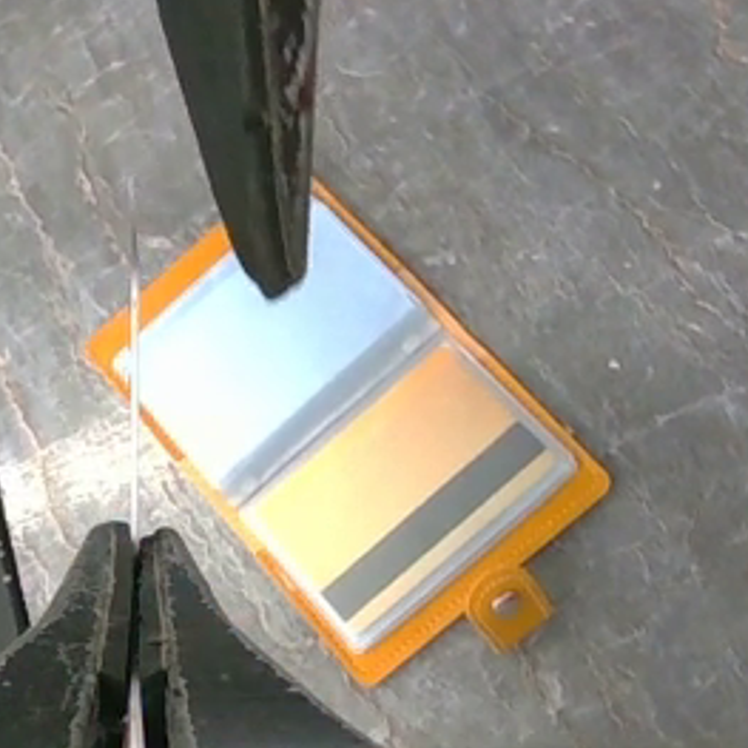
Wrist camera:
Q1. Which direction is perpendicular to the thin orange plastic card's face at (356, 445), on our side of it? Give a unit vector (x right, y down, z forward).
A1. x=-0.09, y=-0.23, z=-0.97

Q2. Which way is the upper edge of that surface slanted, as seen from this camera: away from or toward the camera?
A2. Away

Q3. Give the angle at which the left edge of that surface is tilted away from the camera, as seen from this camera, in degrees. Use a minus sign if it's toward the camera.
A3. 6

